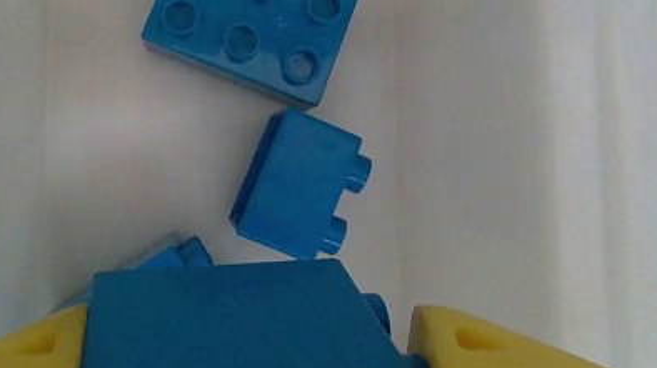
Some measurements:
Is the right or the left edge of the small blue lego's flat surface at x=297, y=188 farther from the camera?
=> right
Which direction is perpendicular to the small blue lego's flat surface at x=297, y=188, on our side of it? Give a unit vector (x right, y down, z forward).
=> (0.21, 0.06, -0.98)
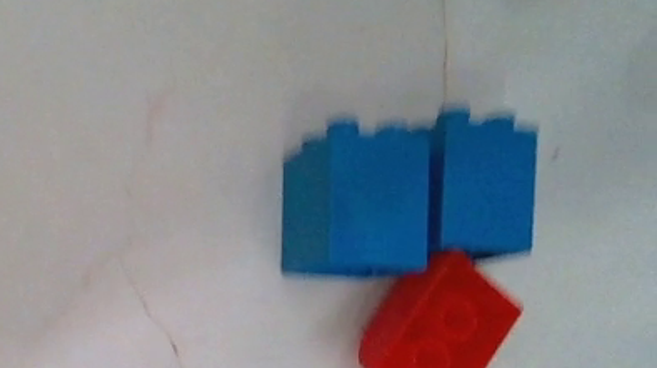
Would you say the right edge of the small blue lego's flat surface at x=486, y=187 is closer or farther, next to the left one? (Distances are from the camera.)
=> farther
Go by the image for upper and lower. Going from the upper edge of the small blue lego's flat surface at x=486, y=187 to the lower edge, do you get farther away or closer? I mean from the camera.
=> closer
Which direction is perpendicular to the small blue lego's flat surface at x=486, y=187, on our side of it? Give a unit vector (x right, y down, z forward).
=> (0.47, -0.23, -0.85)
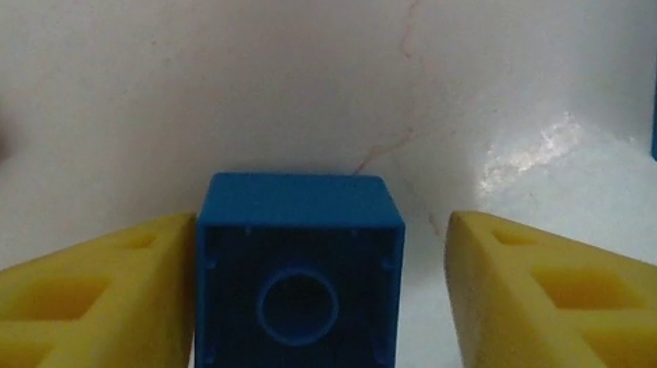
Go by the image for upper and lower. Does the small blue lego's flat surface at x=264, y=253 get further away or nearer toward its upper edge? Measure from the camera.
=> nearer
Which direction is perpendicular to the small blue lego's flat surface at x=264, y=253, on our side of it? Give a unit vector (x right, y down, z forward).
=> (0.09, 0.40, -0.91)
